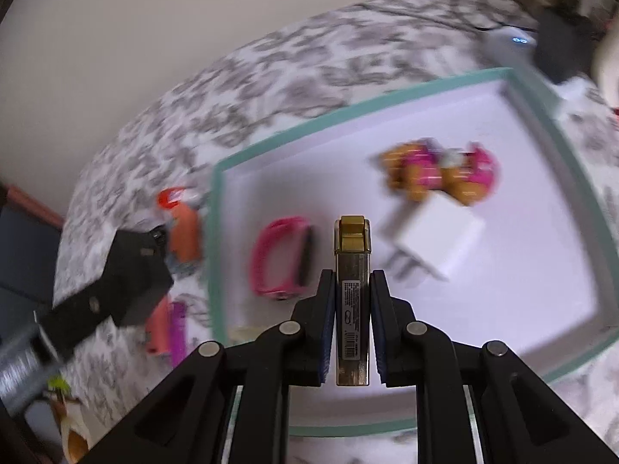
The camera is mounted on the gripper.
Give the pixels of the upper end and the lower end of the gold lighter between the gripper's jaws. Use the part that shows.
(351, 215) and (353, 386)
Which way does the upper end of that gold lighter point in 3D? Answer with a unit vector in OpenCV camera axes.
x=0.01, y=-0.99, z=0.11
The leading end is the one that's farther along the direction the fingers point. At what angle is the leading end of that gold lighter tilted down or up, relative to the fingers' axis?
Up by 63°.
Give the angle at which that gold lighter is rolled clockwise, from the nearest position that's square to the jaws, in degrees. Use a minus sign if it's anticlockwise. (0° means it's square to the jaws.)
-1
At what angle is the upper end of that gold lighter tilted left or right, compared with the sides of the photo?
Left by 1°.
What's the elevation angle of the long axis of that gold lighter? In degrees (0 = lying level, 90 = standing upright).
11°.
